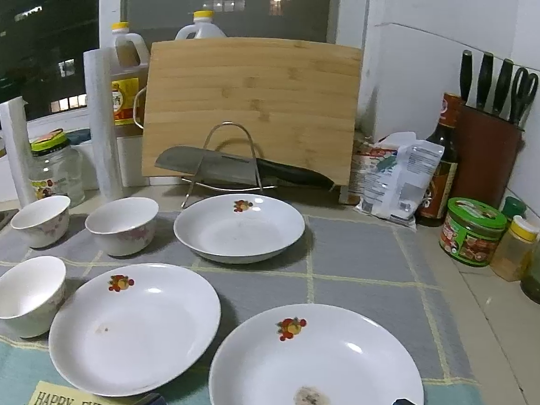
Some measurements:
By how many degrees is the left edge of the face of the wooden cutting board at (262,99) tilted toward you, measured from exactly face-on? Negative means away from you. -3
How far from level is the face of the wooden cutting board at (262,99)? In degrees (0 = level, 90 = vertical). 71 degrees
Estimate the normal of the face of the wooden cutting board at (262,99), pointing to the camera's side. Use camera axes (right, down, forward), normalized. [-0.03, 0.11, -0.99]
